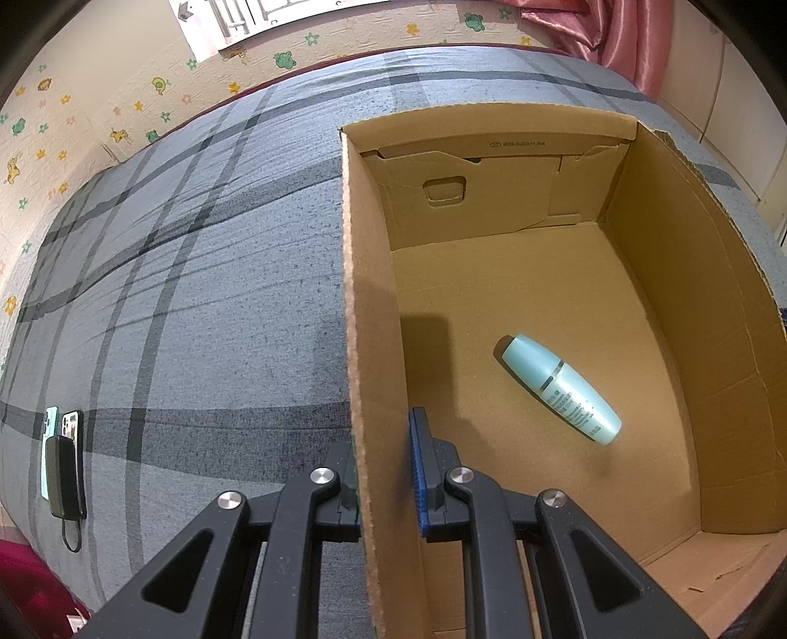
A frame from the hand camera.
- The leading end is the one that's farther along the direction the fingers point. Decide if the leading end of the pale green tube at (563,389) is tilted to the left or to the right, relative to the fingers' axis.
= left
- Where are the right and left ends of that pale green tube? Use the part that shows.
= (614,437) and (509,344)
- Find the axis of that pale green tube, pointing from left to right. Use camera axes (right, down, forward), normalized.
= x=0.65, y=0.58, z=-0.49
